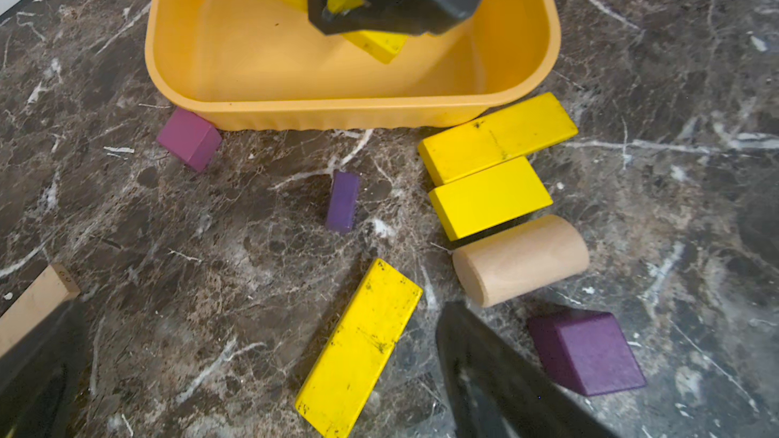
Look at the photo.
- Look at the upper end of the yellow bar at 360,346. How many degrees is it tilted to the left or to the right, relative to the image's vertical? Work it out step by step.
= Ends: upper 399,272; lower 316,431
Result: To the right by 28°
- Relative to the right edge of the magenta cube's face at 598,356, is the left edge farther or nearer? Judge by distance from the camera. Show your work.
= Normal (right, down, forward): (0.15, -0.13, -0.98)
Result: Nearer
